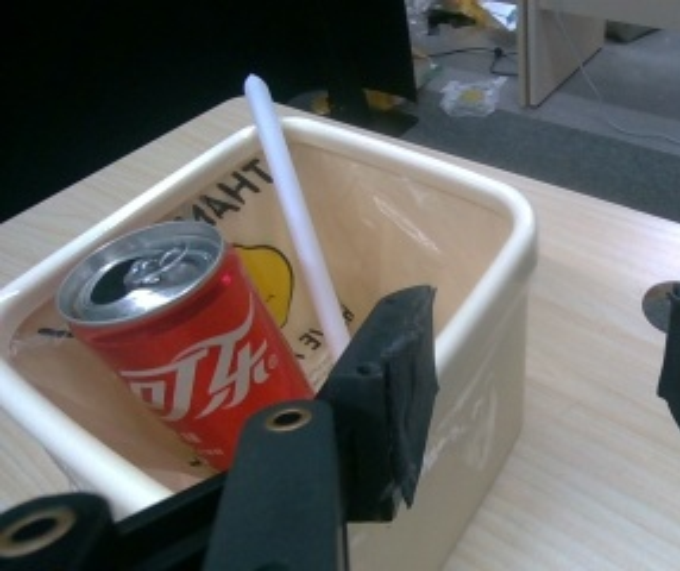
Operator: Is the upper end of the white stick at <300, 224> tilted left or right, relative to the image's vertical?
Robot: Left.
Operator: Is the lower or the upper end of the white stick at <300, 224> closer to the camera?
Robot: Lower.
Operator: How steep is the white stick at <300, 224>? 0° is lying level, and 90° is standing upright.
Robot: 42 deg.
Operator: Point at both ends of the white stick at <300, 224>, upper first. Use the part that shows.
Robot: <251, 74> and <344, 357>
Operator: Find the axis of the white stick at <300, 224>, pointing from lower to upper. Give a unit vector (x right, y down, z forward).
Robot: [-0.30, -0.95, 0.07]
